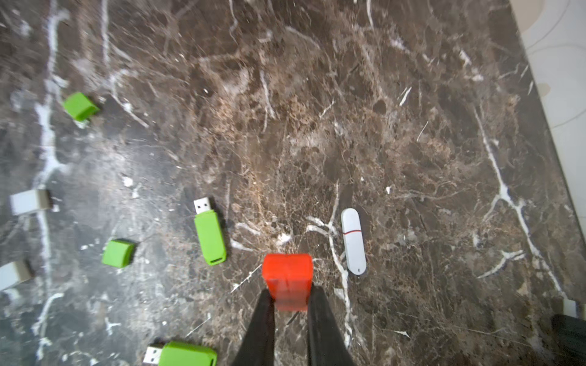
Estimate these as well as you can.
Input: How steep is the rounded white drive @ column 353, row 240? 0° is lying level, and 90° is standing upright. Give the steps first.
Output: Ends: upper column 349, row 208; lower column 357, row 274
Axis, lower to upper (right, down, forward): (-0.10, -0.99, 0.10)
Up: (0.15, -0.10, -0.98)
Result: 1°
